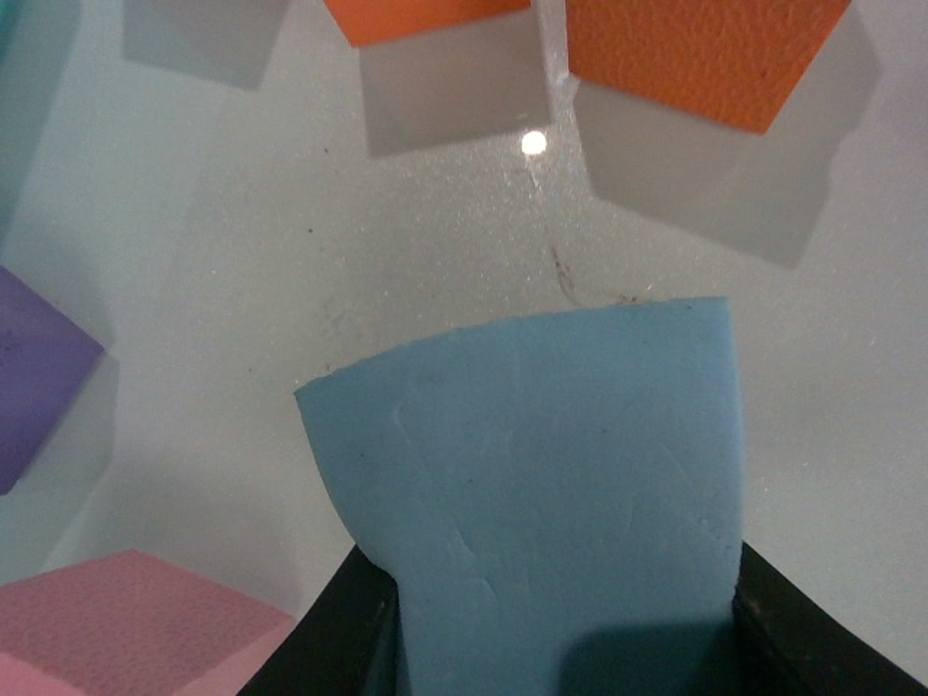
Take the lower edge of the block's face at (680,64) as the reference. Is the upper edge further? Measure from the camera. No.
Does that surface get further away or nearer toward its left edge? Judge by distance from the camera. Further away.
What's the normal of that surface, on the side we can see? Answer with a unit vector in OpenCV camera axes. x=-0.49, y=0.85, z=-0.20
